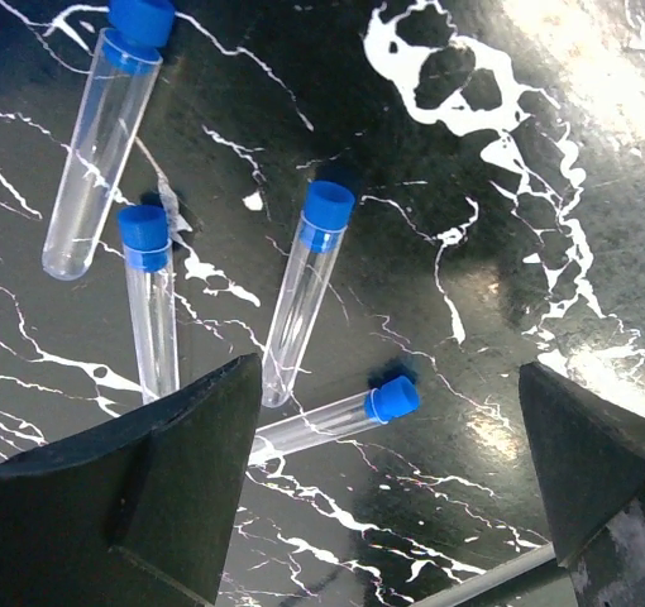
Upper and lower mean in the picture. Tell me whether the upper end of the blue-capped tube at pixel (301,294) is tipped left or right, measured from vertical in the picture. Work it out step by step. Ends: upper (335,183); lower (268,407)
Result: right
